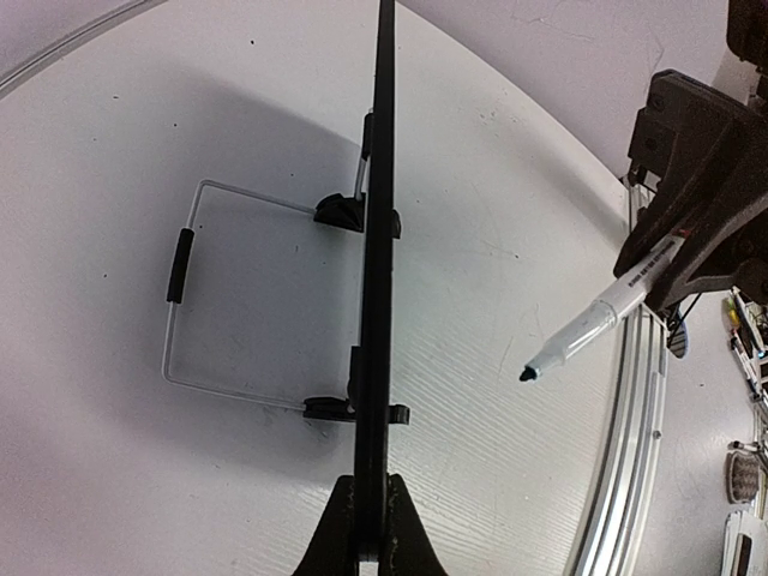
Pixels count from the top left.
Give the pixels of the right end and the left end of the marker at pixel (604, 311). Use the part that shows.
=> (683, 237) and (520, 379)
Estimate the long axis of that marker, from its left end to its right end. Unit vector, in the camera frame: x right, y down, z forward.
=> (0.85, -0.50, 0.19)
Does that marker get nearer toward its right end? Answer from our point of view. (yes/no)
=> No.
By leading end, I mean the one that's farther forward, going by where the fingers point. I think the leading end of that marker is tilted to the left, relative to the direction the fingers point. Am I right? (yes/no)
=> No.
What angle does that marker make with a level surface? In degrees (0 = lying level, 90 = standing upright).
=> 22 degrees.
